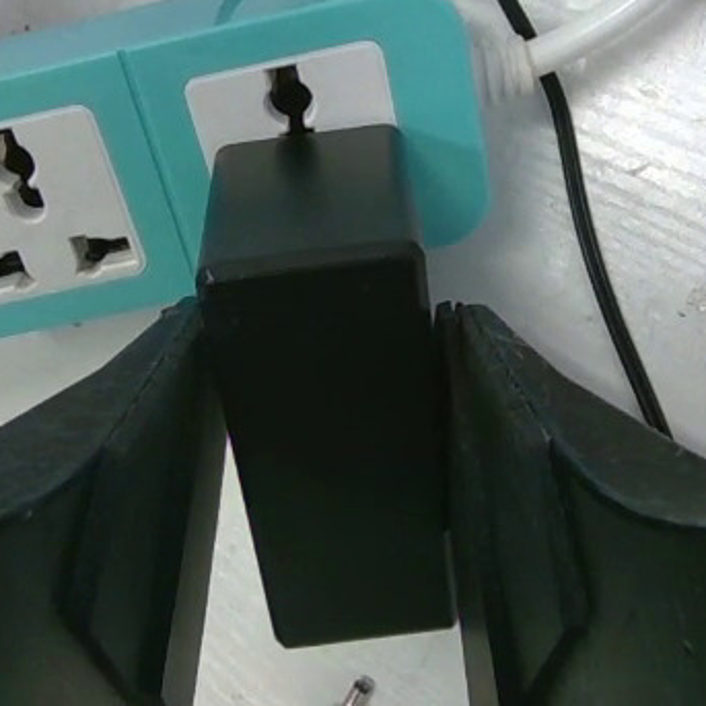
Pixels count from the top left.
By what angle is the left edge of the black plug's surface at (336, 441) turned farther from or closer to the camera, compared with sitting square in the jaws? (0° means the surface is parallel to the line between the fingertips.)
Closer by 1 degree.
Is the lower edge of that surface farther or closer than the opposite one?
Farther.
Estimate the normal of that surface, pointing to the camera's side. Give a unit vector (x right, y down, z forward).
[0.02, 0.52, -0.85]
